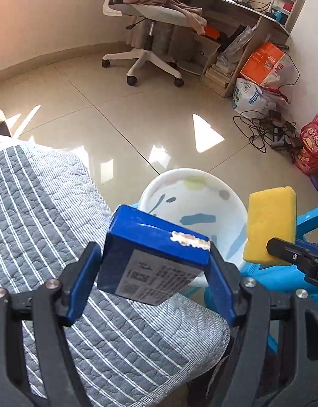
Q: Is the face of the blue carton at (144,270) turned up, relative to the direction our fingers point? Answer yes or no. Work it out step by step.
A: Normal (right, down, forward): x=-0.11, y=0.56, z=-0.82
Fingers: x=-0.06, y=-0.30, z=0.95
Result: no
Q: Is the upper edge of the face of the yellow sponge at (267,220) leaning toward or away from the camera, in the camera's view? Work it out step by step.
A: Normal (right, down, forward): x=-0.76, y=-0.35, z=-0.55
Result: away
